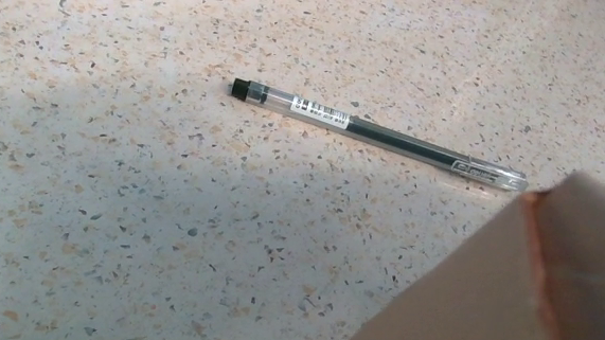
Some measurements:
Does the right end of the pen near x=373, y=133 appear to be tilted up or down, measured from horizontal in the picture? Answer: down
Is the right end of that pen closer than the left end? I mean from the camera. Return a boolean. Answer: false
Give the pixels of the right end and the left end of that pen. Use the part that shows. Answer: x=526, y=187 and x=233, y=85
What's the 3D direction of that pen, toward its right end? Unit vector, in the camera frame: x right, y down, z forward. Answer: (0.94, 0.30, 0.18)
